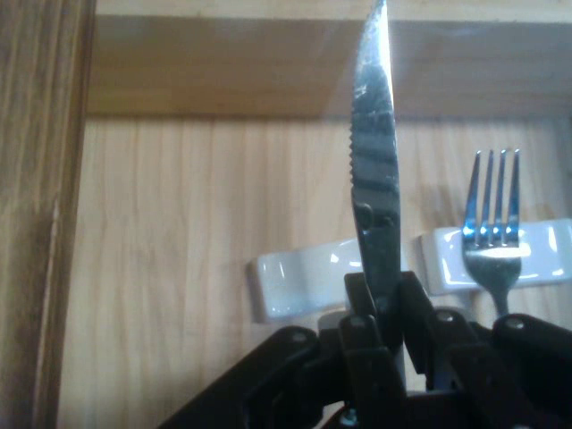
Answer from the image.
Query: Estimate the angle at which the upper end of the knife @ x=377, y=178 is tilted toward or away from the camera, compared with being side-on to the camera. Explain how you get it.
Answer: Ends: upper x=371, y=1; lower x=384, y=347
Axis, lower to upper (right, down, forward): [-0.06, -0.99, -0.11]
Result: 3° toward.
